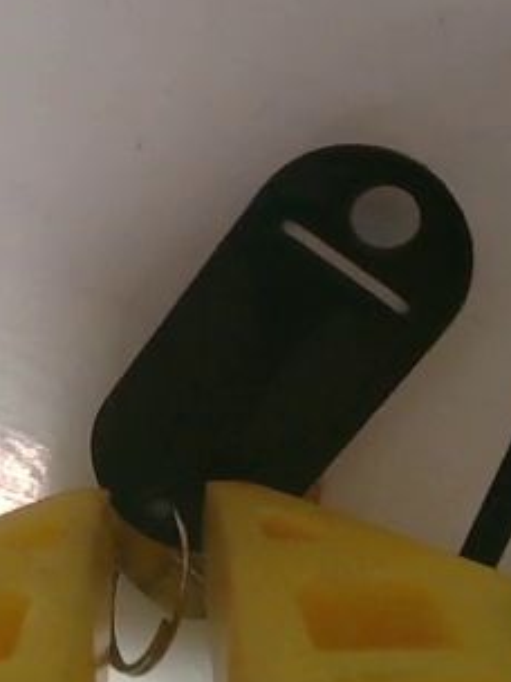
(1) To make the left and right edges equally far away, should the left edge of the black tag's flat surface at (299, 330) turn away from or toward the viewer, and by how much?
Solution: Turn it 1° toward the viewer
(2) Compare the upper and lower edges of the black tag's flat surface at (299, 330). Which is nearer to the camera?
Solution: Upper
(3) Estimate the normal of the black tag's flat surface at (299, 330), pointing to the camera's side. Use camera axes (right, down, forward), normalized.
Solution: [-0.07, 0.21, -0.98]
